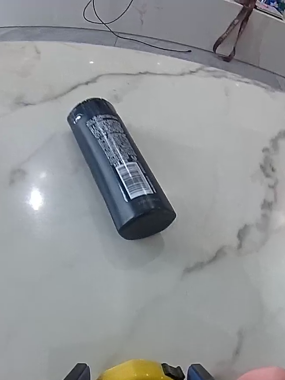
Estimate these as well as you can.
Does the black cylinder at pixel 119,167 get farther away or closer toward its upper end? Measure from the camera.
farther away
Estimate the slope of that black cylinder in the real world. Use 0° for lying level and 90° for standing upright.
0 deg
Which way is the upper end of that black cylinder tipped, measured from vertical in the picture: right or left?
left
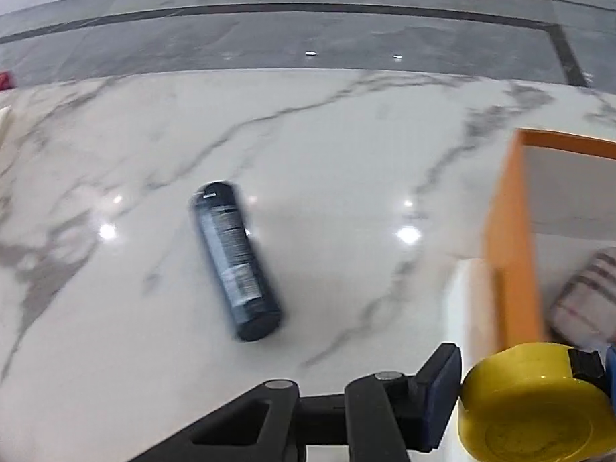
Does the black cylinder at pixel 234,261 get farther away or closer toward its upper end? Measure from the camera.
farther away
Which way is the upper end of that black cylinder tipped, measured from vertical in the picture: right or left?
left
